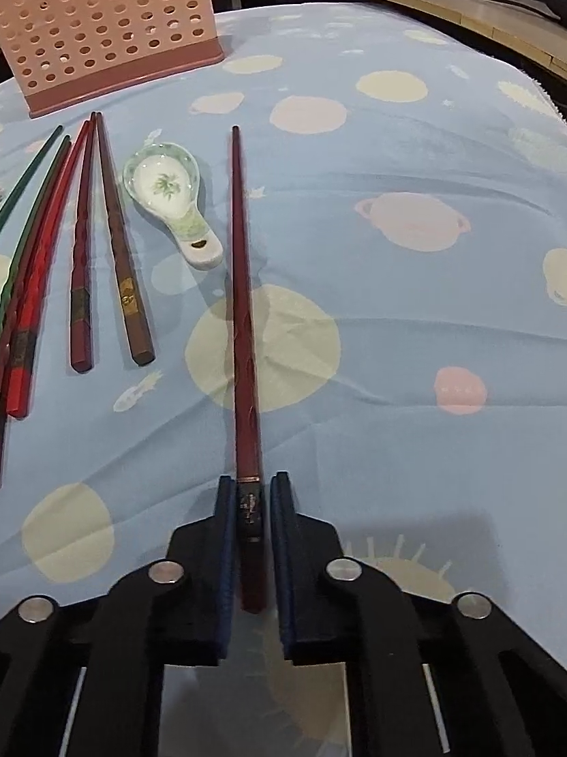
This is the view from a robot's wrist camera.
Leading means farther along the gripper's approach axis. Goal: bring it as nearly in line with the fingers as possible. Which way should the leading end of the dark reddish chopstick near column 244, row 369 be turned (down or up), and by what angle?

turn it down by 48°

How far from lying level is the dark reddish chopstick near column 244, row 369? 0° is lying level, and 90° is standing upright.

1°

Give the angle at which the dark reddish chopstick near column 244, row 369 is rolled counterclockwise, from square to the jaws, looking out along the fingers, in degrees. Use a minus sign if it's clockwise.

4

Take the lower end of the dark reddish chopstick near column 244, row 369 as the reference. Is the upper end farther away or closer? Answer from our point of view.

farther away

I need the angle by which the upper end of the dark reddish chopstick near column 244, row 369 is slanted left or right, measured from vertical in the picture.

left by 2°

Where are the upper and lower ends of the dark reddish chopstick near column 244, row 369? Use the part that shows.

column 235, row 127 and column 255, row 612

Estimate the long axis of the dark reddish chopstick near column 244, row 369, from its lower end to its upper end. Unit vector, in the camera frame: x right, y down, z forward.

[-0.08, -0.88, 0.47]

